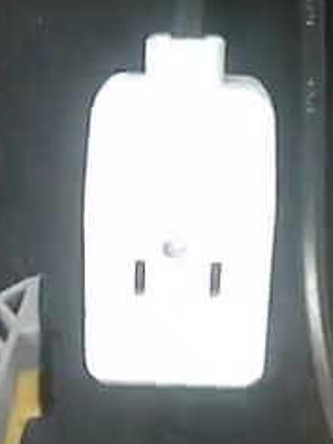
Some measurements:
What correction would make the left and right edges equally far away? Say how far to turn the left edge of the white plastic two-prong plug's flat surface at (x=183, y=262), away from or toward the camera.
turn it 1 degree toward the camera
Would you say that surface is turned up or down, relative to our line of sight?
down
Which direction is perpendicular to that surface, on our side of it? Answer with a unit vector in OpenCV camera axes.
(-0.03, 0.33, -0.95)
